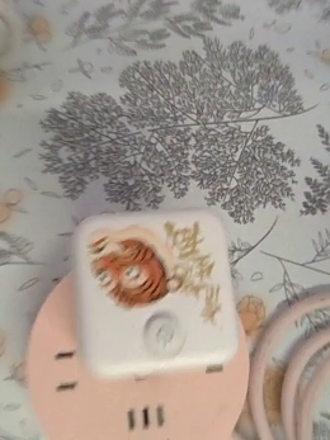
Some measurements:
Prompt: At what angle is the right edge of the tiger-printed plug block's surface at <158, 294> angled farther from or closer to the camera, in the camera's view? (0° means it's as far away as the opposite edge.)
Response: farther by 11 degrees

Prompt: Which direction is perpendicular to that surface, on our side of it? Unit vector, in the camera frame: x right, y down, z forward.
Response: (0.21, -0.12, -0.97)

